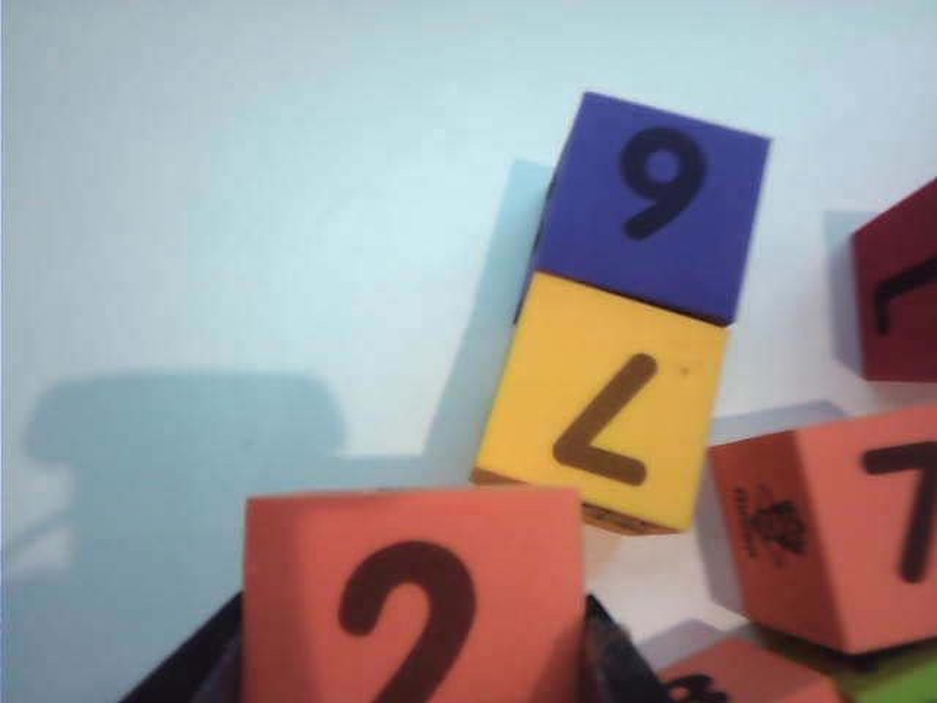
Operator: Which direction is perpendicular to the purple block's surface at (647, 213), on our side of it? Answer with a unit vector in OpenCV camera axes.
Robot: x=0.04, y=-0.20, z=-0.98
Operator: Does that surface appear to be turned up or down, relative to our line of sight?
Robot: Up.
